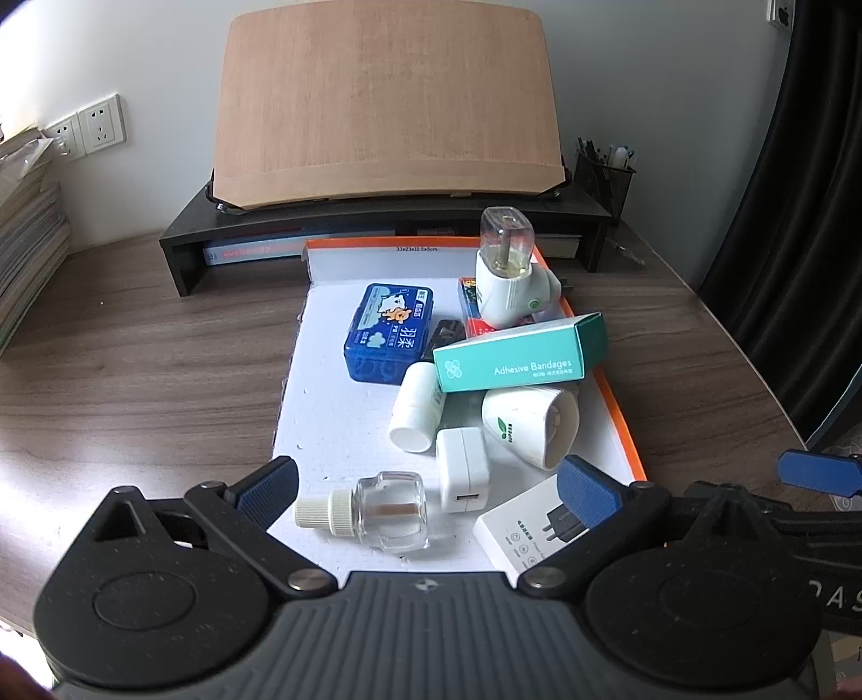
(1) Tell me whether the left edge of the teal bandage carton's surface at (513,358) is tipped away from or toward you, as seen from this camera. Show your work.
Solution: Normal (right, down, forward): [-0.60, 0.21, -0.77]
Result: away
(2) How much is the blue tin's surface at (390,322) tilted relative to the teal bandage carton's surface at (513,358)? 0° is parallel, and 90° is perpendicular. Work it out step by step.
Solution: Normal (right, down, forward): [0.03, -0.73, -0.69]
Other normal: [-0.60, 0.21, -0.77]
Result: 69°
